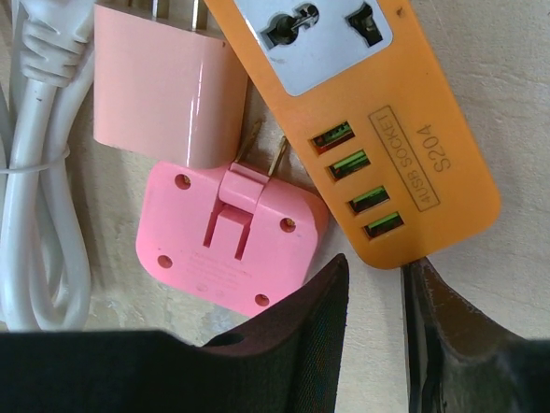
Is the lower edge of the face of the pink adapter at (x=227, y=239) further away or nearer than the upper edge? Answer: Further away
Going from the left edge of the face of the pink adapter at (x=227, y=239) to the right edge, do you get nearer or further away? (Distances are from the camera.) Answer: Nearer
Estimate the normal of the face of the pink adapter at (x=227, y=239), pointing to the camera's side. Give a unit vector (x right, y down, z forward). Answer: [-0.34, 0.38, -0.86]
